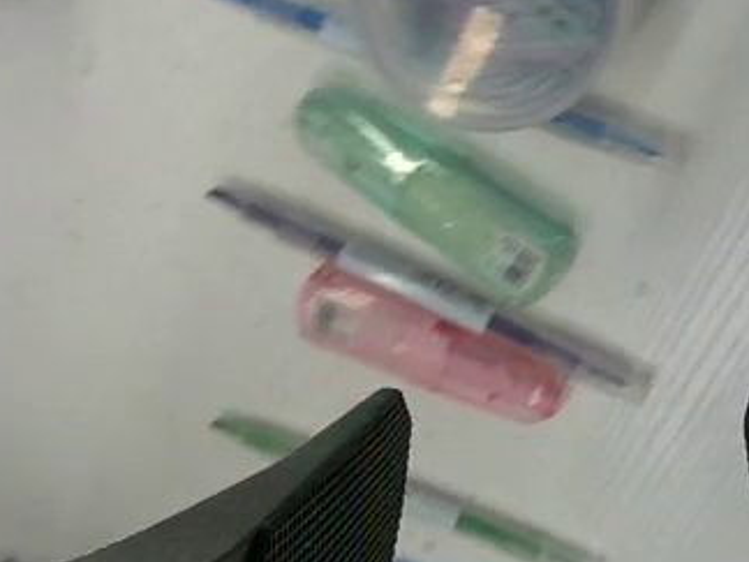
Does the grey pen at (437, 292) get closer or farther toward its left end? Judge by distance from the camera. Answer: farther
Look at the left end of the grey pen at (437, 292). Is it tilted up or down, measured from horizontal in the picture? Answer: up
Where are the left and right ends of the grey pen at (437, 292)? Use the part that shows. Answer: (212, 186) and (648, 390)
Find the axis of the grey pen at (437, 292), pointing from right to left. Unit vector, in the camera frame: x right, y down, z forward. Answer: (-0.88, -0.42, 0.21)
